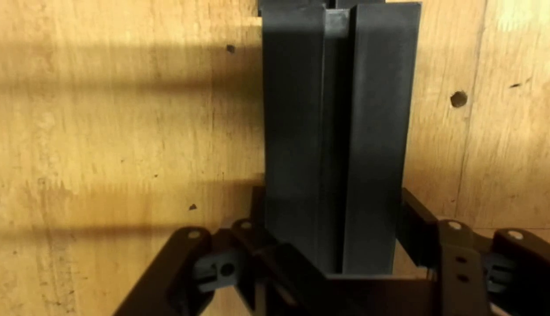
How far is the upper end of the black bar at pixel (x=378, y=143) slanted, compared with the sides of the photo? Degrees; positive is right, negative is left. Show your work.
Ends: upper (x=386, y=2); lower (x=370, y=277)
Result: 3
